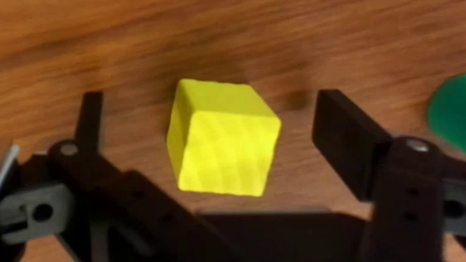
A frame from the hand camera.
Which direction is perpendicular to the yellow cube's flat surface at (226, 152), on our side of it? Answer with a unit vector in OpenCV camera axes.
(0.21, 0.36, -0.91)
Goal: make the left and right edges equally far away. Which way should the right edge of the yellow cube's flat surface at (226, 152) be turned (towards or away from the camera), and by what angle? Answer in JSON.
{"turn": "towards", "degrees": 13}
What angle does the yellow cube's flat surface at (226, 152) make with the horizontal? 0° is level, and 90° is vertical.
4 deg
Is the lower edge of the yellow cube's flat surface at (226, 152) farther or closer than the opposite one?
farther
